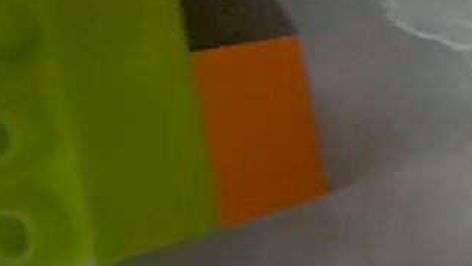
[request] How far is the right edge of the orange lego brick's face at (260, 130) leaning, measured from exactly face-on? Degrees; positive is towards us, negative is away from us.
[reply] -39
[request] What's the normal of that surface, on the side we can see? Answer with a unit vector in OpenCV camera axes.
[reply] [0.62, -0.08, -0.78]
